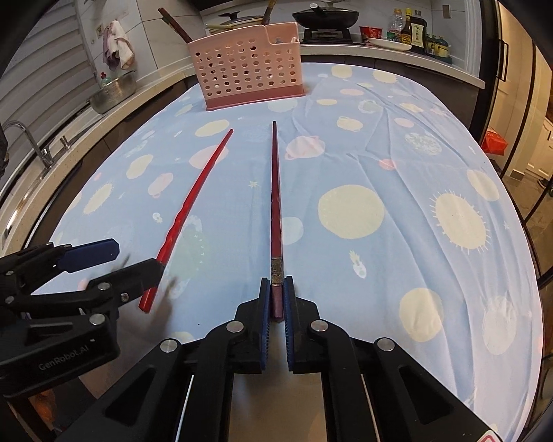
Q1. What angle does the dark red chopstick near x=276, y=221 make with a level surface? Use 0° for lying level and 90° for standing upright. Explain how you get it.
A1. Ends: upper x=274, y=121; lower x=277, y=321
Axis, lower to upper (right, down, forward): x=-0.01, y=-0.76, z=0.65
Up: x=-0.14, y=-0.62, z=-0.77
Result: 1 degree.

